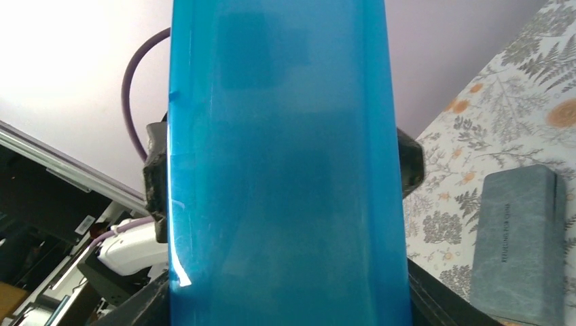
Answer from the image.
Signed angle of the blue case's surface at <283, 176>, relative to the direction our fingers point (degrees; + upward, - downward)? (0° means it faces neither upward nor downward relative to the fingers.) 34
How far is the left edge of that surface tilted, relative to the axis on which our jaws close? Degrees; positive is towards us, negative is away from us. 2
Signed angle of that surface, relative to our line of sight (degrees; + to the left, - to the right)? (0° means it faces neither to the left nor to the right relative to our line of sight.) 1
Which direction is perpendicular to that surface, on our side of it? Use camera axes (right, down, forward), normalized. x=0.00, y=-0.16, z=-0.99
